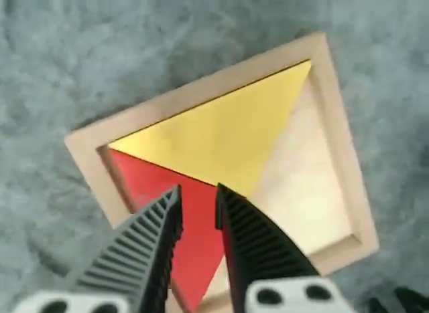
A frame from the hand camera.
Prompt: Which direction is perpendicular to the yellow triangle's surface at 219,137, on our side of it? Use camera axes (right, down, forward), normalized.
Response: x=0.11, y=0.26, z=-0.96

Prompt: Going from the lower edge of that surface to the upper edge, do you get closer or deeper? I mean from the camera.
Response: Closer

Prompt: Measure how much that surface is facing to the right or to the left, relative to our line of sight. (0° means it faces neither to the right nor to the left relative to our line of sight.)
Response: 7° right

